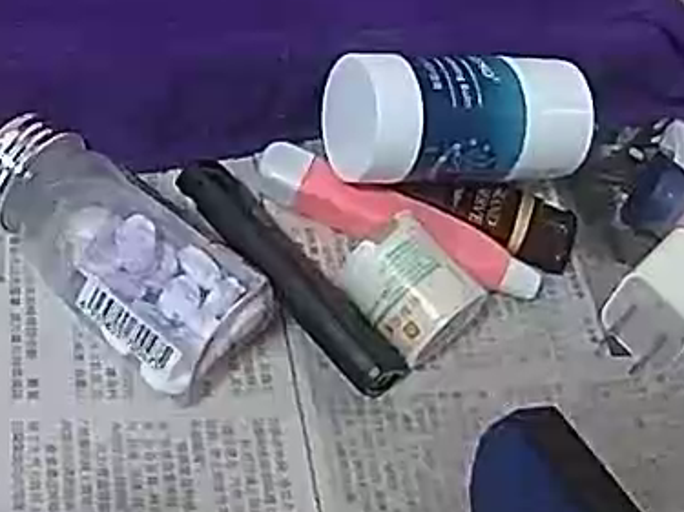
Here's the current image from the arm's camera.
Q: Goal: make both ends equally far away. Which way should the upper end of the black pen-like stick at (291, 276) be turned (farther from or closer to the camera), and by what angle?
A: turn it 22° closer to the camera
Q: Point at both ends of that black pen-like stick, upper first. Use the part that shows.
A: (190, 163) and (391, 389)
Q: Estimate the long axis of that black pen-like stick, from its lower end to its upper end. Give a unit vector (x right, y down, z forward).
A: (-0.64, -0.68, 0.35)
